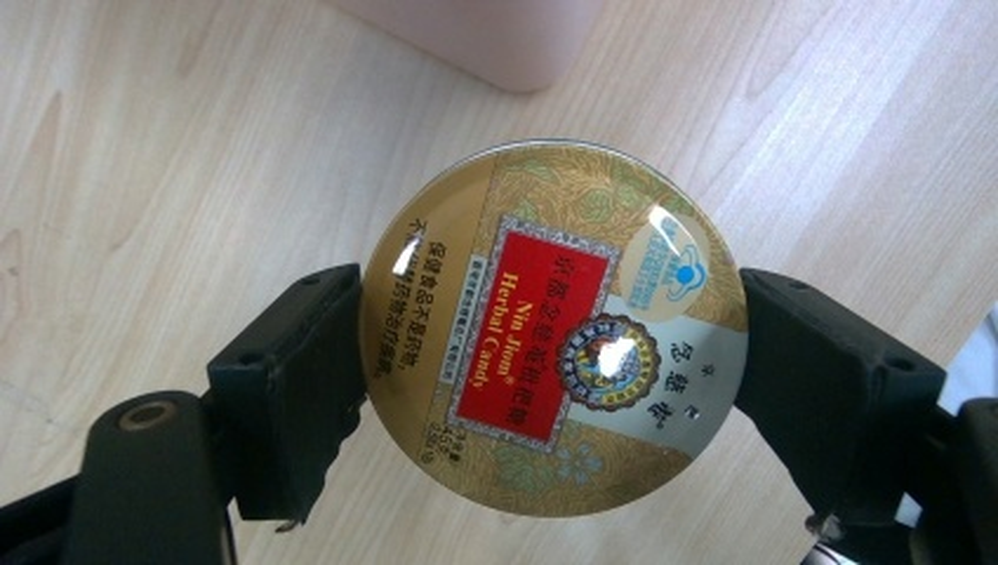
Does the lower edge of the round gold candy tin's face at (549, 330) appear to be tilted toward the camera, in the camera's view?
No
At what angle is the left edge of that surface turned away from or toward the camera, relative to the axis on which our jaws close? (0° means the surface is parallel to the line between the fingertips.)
Away by 4 degrees
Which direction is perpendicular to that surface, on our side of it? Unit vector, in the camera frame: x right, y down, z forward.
[-0.07, 0.19, -0.98]
